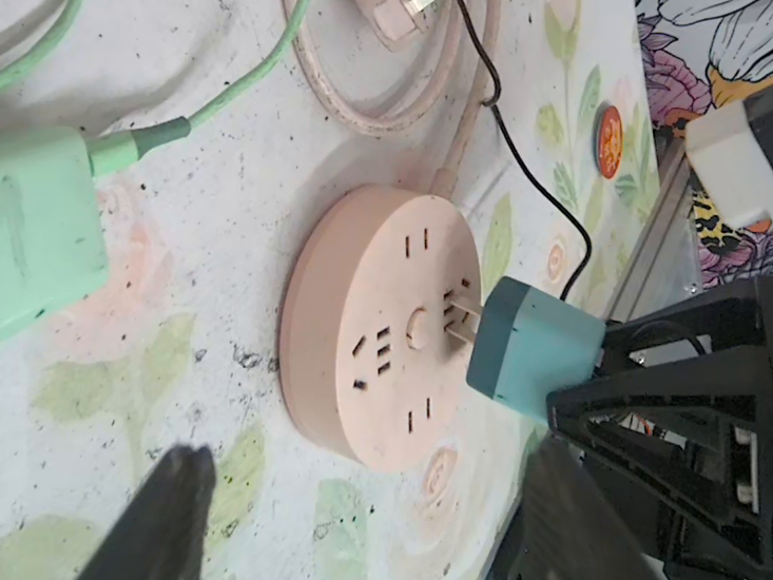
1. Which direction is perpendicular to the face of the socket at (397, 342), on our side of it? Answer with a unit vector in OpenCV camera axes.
[0.79, 0.19, -0.58]
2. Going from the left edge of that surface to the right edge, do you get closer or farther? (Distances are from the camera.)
Farther.
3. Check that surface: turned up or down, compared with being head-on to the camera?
Down.
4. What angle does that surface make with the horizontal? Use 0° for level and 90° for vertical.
0 degrees.
